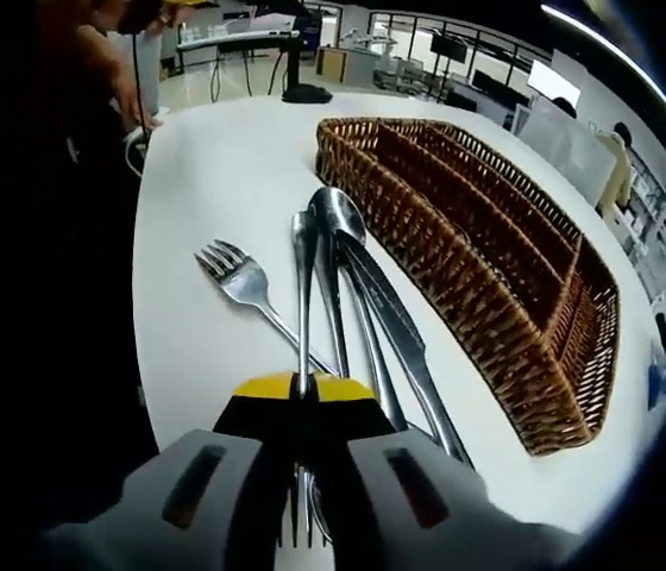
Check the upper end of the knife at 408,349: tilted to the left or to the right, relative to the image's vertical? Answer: left
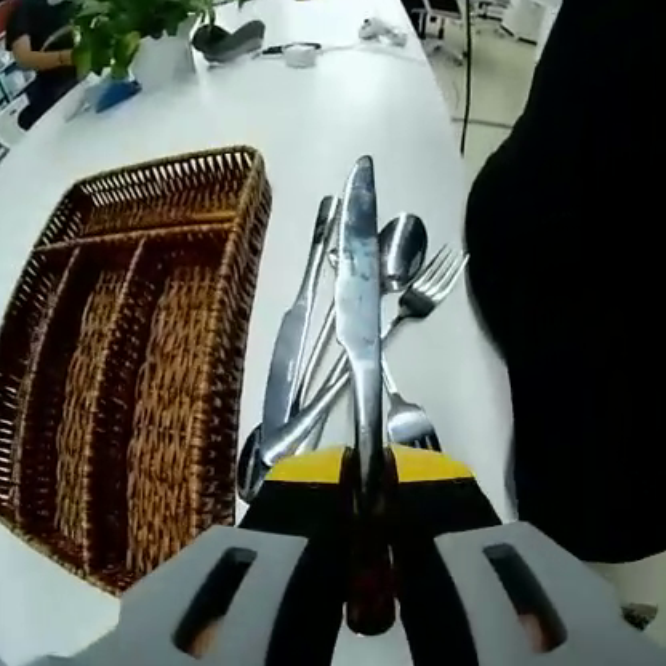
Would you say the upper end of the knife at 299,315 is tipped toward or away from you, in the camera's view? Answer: away
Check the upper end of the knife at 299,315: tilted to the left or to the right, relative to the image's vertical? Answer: right
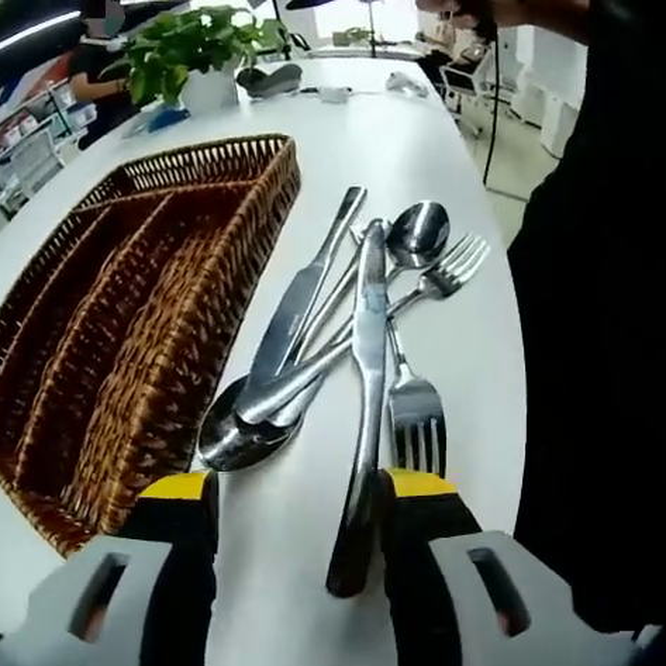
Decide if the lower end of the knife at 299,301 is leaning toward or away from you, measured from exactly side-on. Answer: toward
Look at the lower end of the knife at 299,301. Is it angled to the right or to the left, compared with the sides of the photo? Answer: left
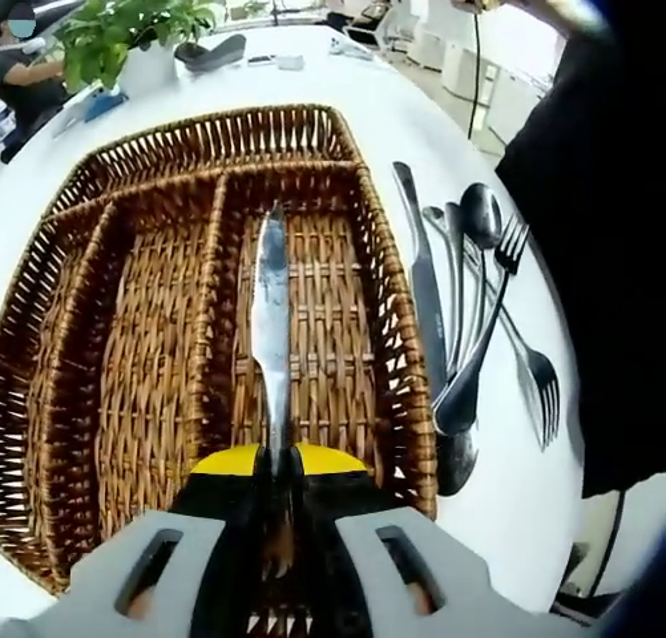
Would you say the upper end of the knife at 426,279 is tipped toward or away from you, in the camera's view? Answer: away
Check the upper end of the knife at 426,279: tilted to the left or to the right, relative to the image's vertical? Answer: left
